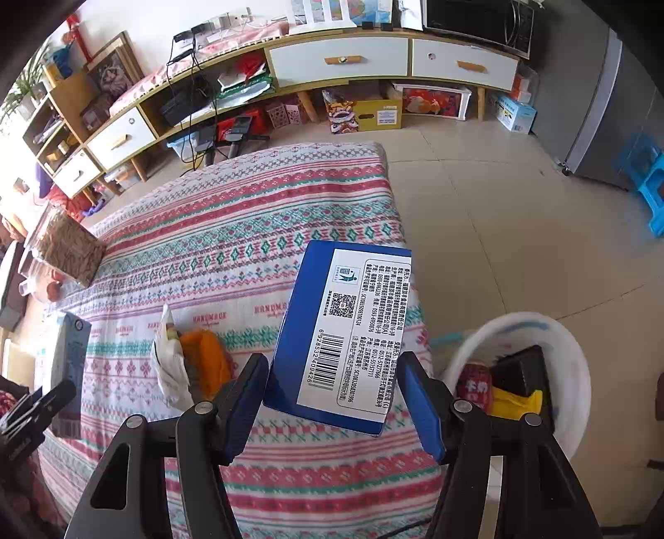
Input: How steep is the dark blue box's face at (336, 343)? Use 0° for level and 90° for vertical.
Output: 3°.
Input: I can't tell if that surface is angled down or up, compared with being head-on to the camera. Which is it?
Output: Up.
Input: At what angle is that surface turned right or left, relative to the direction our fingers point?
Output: Left by 12°.
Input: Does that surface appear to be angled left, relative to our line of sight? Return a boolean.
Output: True
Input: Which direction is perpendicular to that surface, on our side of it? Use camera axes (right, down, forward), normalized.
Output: [-0.17, -0.45, -0.87]
